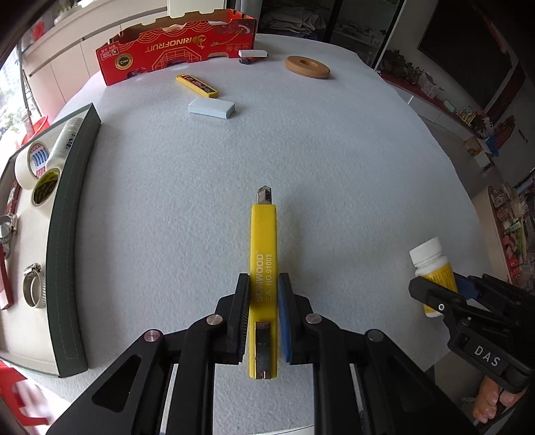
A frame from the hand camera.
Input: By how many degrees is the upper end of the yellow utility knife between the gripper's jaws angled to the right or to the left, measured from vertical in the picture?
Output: 0°.
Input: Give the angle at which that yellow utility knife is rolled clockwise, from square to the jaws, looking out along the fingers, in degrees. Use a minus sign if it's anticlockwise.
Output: 0
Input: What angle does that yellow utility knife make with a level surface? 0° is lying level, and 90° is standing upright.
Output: 3°.
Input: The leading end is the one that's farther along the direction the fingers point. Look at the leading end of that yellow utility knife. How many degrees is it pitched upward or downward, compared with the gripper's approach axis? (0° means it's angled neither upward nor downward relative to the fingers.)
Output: Up by 54°.
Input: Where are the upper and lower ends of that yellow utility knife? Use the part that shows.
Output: x=263, y=185 and x=262, y=379
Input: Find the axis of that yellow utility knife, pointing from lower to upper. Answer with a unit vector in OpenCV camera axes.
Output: [0.00, -0.91, 0.41]
